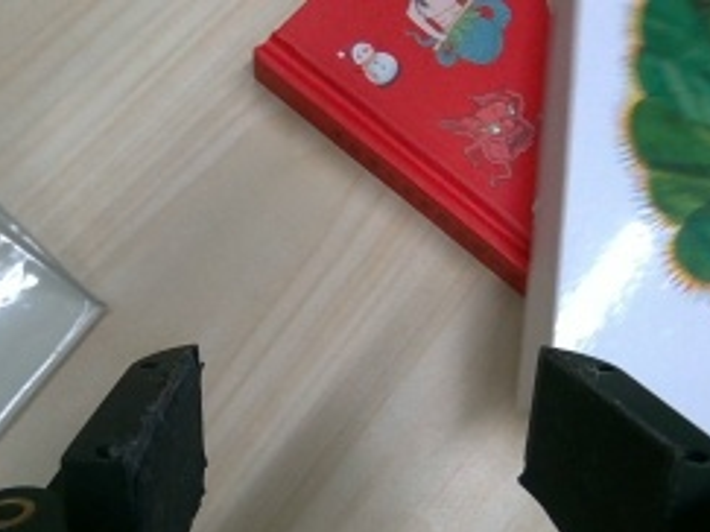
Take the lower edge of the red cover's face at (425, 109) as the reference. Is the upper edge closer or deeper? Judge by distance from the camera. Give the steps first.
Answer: Normal (right, down, forward): (0.17, -0.30, -0.94)
Result: deeper
